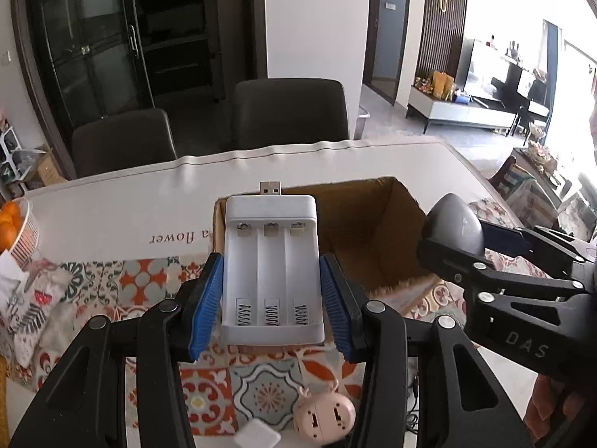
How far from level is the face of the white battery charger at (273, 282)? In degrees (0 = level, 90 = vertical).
15°

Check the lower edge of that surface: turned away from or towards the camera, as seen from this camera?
towards

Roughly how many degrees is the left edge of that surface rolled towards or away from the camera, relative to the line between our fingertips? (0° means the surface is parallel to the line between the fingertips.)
away by 1°

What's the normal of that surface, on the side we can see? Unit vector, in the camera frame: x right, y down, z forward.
[0.09, -0.42, -0.90]

